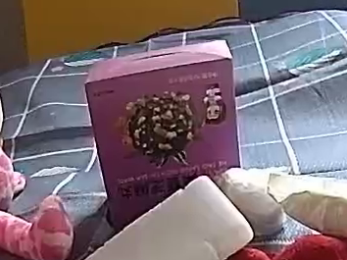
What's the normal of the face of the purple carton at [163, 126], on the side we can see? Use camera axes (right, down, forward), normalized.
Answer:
[0.02, 0.34, -0.94]
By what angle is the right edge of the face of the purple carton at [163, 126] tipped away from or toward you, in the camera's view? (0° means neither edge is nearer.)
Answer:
1° away
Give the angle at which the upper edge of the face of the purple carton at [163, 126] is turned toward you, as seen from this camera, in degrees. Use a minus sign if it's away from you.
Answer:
20
